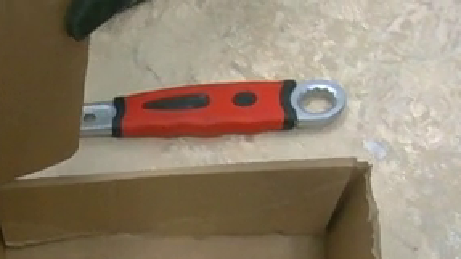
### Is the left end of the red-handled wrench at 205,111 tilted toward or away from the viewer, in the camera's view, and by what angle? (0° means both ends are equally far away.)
toward by 4°

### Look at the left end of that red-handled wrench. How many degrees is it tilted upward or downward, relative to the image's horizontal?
down by 4°

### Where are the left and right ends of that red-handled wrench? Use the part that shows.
81,120 and 346,102

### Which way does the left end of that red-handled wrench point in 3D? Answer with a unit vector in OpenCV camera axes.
[-1.00, -0.01, -0.10]

